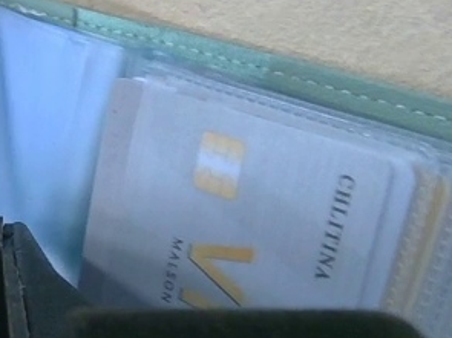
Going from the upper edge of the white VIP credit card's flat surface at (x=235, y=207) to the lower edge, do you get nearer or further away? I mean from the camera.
Further away

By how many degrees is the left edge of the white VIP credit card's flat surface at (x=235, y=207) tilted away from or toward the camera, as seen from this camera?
Away by 18 deg

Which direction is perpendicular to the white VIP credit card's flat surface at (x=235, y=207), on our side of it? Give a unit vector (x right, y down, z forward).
(-0.31, 0.21, -0.93)

